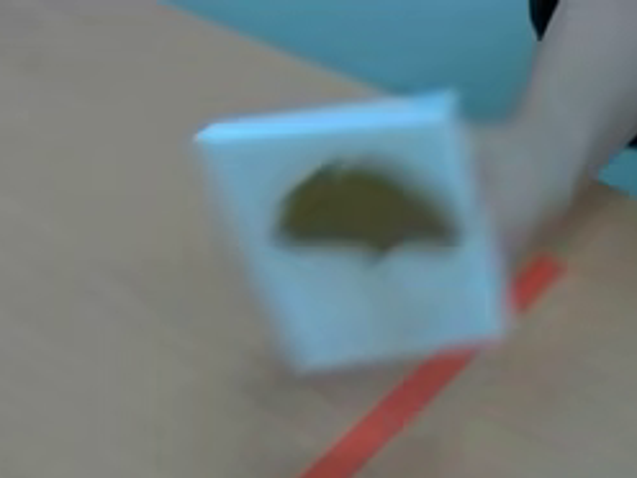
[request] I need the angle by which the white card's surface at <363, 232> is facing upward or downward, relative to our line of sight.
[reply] 29 deg downward
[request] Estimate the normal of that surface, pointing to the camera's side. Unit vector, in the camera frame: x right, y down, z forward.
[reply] x=-0.12, y=0.48, z=-0.87
